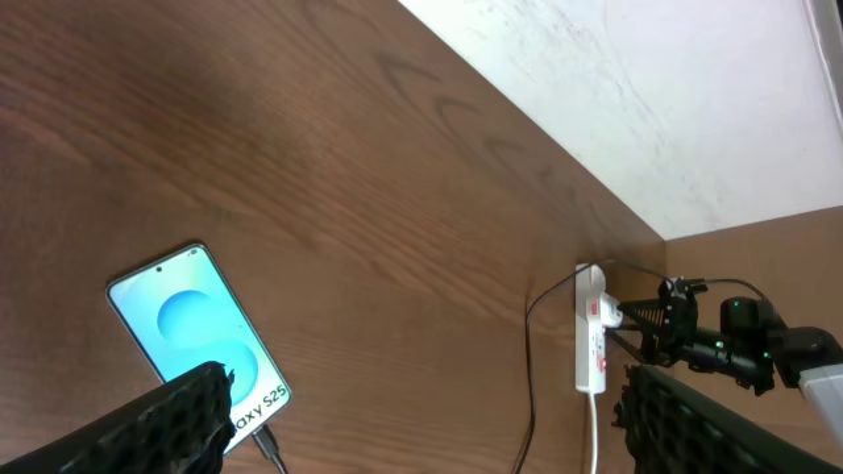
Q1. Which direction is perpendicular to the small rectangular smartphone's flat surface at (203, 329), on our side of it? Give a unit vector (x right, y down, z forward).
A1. x=0.65, y=-0.15, z=-0.75

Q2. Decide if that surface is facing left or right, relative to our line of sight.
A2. right

